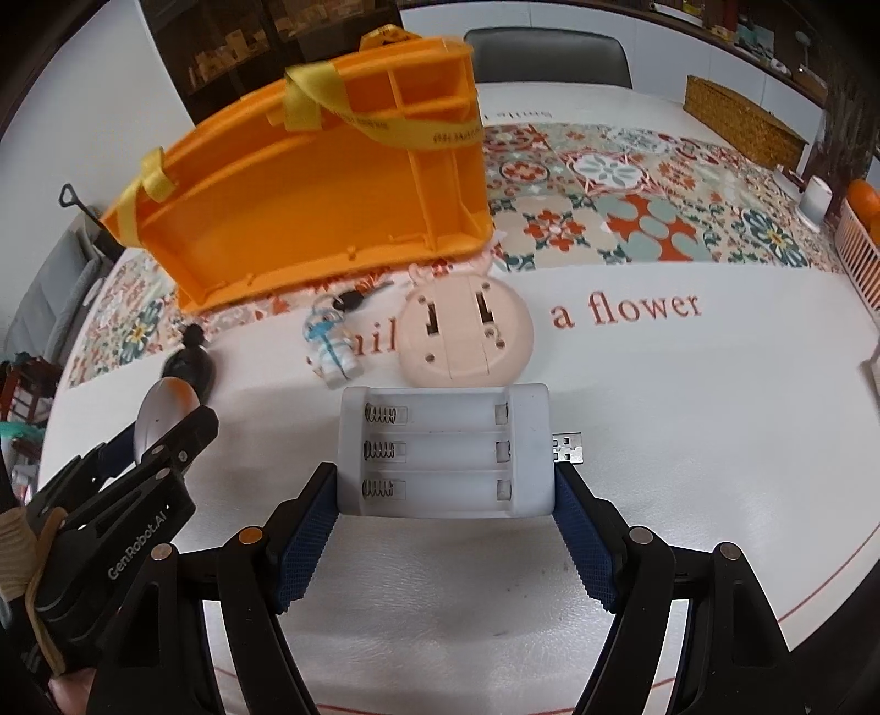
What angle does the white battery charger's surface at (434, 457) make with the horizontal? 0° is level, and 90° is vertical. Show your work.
Normal (right, down, forward): (-0.03, -0.40, -0.92)
Up: (-0.16, -0.51, -0.84)
Result: 11 deg.
